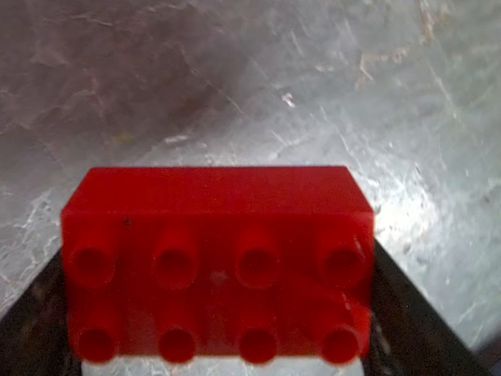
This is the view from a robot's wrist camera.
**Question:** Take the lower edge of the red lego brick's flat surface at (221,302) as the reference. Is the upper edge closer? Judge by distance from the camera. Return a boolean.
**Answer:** True

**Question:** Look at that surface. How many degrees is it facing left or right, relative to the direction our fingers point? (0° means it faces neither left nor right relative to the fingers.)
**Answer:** Left by 2 degrees.

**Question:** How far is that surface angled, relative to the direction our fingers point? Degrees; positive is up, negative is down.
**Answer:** 24

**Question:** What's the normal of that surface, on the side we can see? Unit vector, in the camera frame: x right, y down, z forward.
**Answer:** x=0.04, y=0.39, z=-0.92

